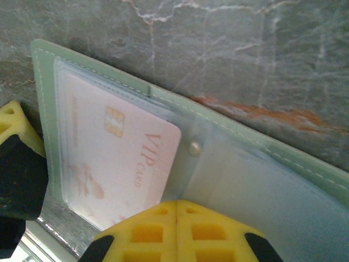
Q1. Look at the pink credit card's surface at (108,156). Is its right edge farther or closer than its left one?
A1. Closer

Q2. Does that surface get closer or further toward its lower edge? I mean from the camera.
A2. Further

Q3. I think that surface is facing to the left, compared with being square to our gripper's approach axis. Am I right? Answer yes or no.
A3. Yes

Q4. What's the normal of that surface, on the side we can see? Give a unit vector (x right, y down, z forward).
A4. (-0.46, 0.38, -0.80)

